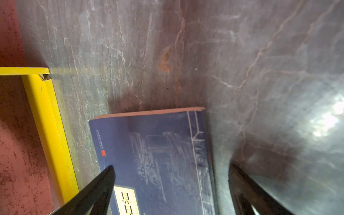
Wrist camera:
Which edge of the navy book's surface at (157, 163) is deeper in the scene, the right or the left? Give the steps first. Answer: Normal (right, down, forward): (-0.40, 0.23, -0.89)
Result: The left edge.
